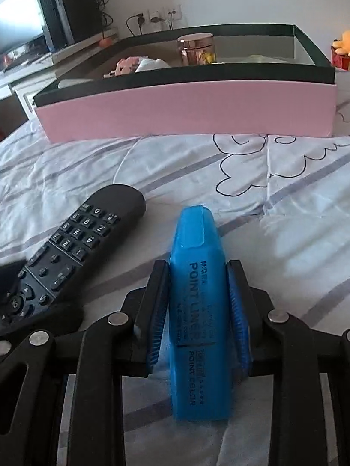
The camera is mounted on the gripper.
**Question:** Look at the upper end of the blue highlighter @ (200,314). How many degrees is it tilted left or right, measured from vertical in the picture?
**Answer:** Left by 1 degree.

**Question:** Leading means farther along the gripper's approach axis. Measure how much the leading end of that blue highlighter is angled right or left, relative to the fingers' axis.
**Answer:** Left by 1 degree.

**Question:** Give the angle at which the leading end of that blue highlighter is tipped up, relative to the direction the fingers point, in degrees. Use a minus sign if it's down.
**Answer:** 35

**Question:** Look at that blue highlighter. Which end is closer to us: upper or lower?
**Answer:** The lower end.

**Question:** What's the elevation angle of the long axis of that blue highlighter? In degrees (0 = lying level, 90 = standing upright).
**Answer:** 5 degrees.

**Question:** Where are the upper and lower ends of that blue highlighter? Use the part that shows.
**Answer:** (197,205) and (202,422)

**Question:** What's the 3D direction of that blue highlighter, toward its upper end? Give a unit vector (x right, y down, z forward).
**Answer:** x=0.03, y=-0.83, z=0.55

